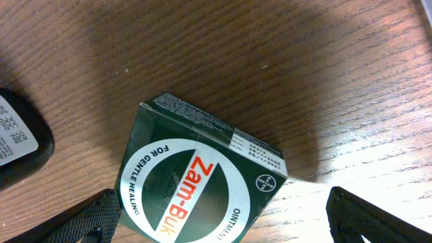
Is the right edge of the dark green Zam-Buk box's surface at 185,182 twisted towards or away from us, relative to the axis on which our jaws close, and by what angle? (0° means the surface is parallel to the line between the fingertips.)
towards by 7°
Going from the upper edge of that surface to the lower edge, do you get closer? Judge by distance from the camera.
no
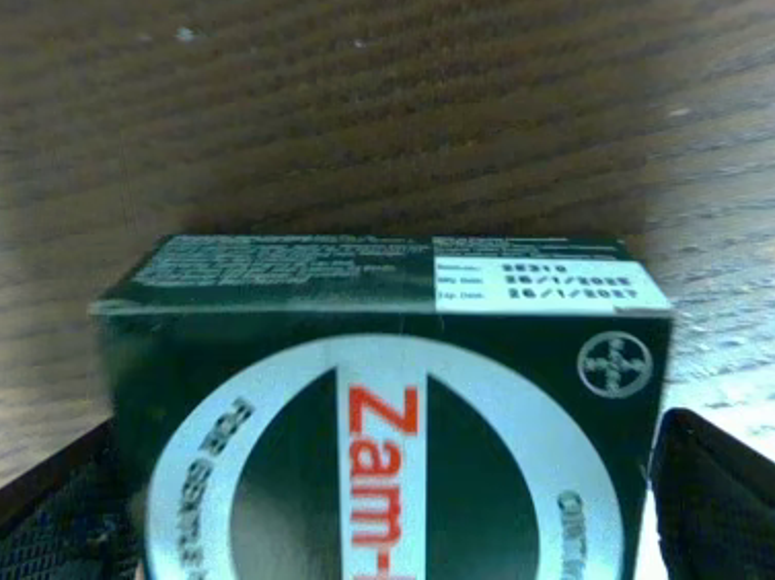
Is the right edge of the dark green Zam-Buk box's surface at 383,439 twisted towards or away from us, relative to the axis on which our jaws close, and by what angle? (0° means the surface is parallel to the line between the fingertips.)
towards by 1°
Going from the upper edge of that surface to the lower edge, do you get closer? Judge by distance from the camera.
no
